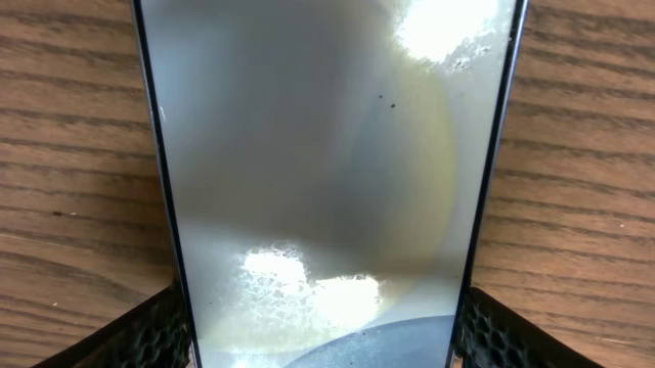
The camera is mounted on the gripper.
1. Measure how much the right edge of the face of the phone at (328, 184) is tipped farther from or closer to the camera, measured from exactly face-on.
0°
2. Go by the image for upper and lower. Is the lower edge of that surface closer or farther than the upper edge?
farther
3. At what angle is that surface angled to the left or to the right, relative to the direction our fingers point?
0°
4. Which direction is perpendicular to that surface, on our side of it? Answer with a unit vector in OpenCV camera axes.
[-0.01, 0.36, -0.93]
